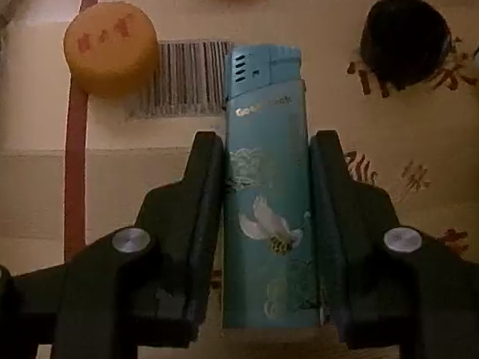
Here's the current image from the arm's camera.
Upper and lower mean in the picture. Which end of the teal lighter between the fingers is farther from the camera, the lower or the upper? upper
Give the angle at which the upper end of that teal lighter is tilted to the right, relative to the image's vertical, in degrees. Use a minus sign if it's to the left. -2
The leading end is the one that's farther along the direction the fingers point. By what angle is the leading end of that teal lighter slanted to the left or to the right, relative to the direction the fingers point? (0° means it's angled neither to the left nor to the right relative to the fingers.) left by 2 deg
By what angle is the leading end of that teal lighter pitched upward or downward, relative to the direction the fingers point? up by 35 deg
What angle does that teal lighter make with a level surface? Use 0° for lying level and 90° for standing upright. 1 deg
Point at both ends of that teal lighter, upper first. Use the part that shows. (263, 44) and (272, 331)
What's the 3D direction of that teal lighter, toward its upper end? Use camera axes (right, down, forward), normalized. x=0.00, y=-0.93, z=0.36
